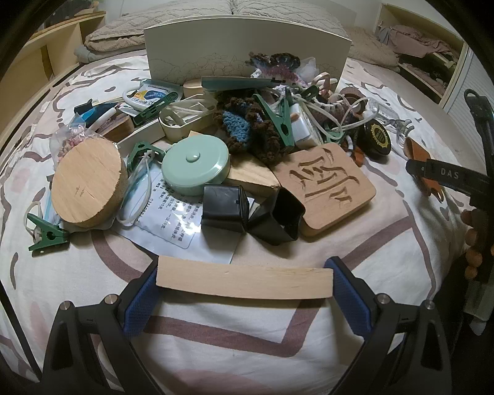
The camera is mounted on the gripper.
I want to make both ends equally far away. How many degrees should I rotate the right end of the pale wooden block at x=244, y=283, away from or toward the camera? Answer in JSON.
{"turn": "toward", "degrees": 4}

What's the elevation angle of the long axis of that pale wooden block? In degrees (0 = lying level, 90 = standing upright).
0°

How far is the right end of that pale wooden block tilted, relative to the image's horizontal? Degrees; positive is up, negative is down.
-5

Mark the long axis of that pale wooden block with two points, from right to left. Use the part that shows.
x=332, y=284 and x=157, y=270

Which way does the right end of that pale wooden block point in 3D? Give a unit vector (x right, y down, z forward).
x=0.99, y=0.10, z=0.03

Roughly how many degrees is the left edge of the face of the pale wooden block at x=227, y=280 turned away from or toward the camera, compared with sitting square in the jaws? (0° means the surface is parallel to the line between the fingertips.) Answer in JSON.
{"direction": "toward", "degrees": 2}

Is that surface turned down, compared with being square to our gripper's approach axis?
Nope

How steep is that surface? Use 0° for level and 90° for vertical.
12°

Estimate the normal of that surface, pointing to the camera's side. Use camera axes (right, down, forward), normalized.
x=0.06, y=-0.37, z=-0.93

